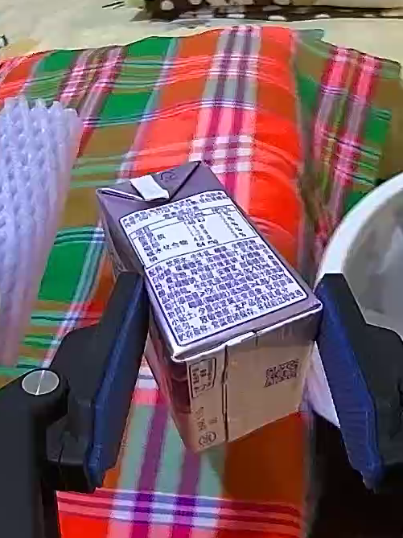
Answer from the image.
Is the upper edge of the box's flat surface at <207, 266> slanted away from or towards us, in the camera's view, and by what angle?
44 degrees away

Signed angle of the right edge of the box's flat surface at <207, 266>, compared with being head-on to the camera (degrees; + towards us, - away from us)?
1

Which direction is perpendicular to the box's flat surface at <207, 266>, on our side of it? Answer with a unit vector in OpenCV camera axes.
[-0.02, -0.70, -0.72]

